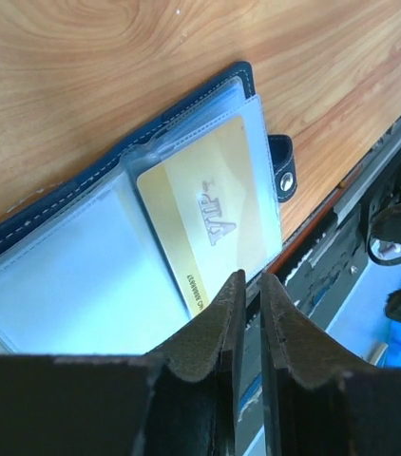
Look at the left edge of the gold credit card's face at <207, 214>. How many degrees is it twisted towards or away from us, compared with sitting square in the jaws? Towards by 49 degrees.
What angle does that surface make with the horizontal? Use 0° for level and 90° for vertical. 7 degrees.
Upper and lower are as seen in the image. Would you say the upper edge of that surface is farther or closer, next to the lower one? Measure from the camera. Closer.
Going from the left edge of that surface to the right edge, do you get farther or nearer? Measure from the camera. Farther.
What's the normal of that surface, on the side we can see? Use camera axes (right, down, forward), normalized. x=0.67, y=0.32, z=-0.67
